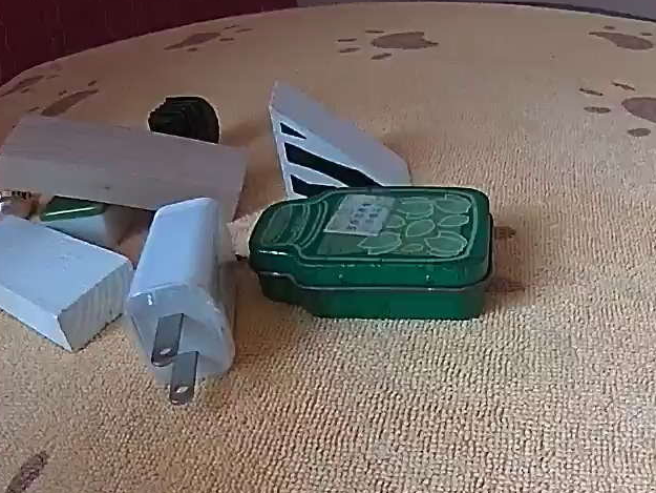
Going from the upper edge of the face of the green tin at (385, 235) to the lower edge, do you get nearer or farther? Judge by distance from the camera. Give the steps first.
Normal (right, down, forward): [-0.14, -0.81, -0.57]
Result: Nearer

